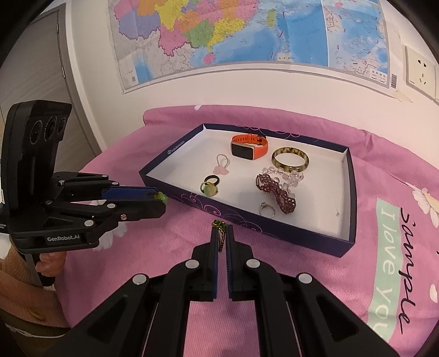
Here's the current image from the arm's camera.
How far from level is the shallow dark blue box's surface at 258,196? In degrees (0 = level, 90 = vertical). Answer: 1°.
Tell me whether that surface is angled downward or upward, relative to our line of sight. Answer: Up.
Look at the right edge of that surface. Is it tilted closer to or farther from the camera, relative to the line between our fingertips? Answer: Closer.
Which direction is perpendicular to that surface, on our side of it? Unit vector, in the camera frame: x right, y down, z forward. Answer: (-0.15, -0.75, -0.65)
